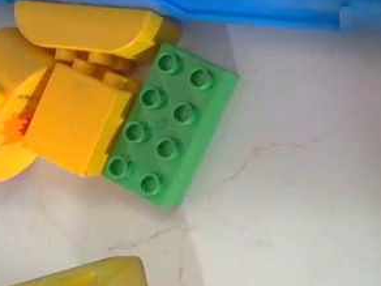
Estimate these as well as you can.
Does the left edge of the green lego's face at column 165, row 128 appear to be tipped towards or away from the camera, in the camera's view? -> Away
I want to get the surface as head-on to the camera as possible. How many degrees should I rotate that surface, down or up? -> Turn it down by 3 degrees
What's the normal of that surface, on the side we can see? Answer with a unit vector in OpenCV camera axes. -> [-0.38, -0.02, -0.92]
